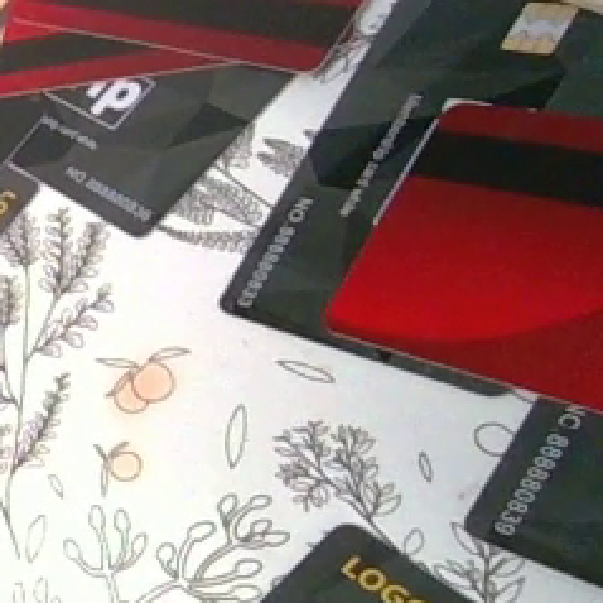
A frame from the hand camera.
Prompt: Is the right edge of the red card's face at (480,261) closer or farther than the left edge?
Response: Closer

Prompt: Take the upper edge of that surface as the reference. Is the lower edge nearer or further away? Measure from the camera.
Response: Nearer

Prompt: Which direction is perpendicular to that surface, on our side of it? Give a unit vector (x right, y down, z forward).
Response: (-0.25, -0.38, -0.89)

